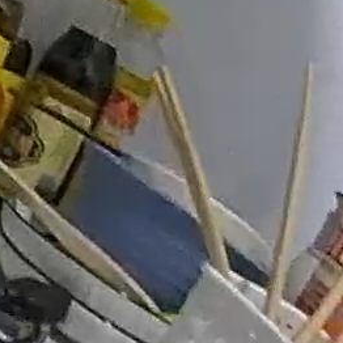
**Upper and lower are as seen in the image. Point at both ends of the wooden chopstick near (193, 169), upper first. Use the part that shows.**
(158, 67) and (222, 274)

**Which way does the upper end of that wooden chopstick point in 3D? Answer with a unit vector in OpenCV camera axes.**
(-0.27, -0.96, -0.01)

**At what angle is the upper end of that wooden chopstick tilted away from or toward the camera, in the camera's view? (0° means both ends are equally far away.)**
toward by 1 deg

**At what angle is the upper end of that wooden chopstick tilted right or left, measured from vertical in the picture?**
left by 17 deg

